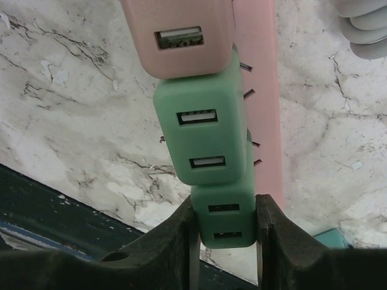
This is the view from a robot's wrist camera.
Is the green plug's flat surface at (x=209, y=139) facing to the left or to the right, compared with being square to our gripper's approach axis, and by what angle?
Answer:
0 degrees.
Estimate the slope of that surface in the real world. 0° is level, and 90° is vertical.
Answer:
1 degree.
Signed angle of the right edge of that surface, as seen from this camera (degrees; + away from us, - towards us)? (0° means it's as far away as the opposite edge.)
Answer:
-6
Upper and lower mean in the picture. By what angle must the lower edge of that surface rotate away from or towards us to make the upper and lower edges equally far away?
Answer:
Turn it towards us by 34 degrees.
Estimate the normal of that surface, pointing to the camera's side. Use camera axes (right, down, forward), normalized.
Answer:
(-0.13, 0.58, -0.81)
